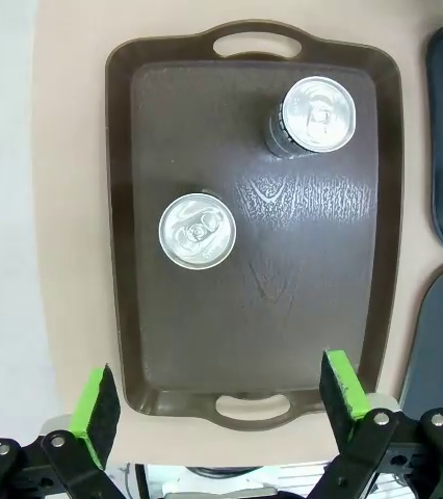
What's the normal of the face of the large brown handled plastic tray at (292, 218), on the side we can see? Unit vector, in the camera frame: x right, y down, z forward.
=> x=0.03, y=0.22, z=-0.98
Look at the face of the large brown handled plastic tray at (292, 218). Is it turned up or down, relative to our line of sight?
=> Down.
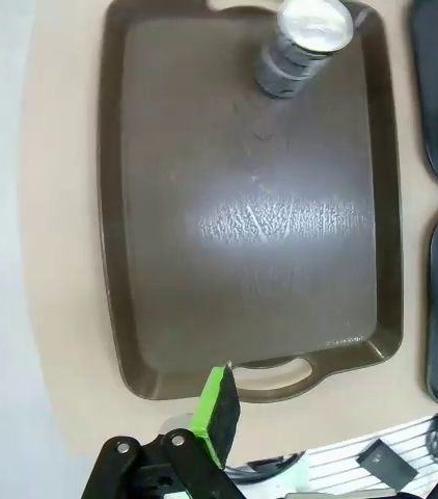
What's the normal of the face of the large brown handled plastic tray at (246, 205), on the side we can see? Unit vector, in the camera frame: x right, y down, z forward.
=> x=0.09, y=0.09, z=-0.99
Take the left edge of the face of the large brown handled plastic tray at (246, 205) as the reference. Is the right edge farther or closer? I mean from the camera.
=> Farther.
